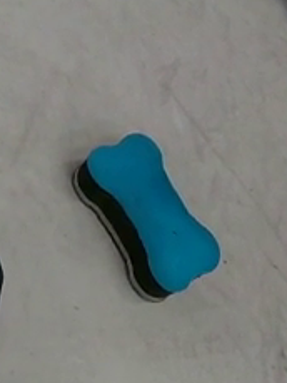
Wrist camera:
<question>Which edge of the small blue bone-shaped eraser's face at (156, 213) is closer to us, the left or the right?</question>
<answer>left</answer>
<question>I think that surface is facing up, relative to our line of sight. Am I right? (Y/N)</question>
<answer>Y</answer>
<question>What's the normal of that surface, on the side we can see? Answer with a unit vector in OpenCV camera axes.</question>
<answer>[0.39, -0.38, -0.84]</answer>
